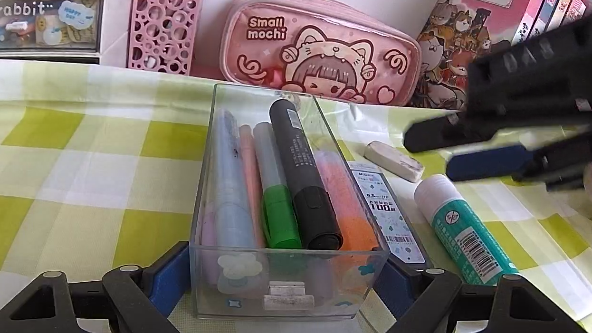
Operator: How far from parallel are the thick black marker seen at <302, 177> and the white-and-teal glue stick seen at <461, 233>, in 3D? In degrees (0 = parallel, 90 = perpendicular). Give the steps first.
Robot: Ends: upper <277, 100>; lower <326, 254>
Axis, lower to upper (right, down, forward): (-0.17, -0.56, 0.81)
Other ends: upper <423, 179>; lower <496, 289>
Other axis, lower to upper: (-0.20, -0.58, 0.79)
Result: 3°
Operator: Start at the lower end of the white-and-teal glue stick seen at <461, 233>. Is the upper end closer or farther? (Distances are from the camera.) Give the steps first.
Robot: Ends: upper <423, 179>; lower <496, 289>
Axis, lower to upper (right, down, forward): (-0.20, -0.58, 0.79)
Result: farther
